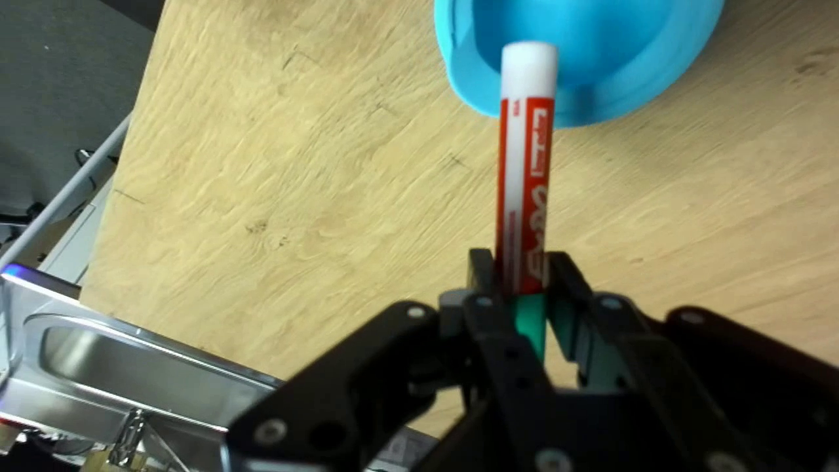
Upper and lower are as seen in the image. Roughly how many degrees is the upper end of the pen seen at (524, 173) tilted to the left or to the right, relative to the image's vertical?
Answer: 2 degrees right
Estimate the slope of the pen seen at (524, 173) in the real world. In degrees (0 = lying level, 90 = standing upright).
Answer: 42 degrees
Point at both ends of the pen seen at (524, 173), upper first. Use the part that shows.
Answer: (529, 42) and (520, 295)
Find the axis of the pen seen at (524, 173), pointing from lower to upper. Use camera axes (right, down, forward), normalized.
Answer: [0.01, -0.99, -0.13]
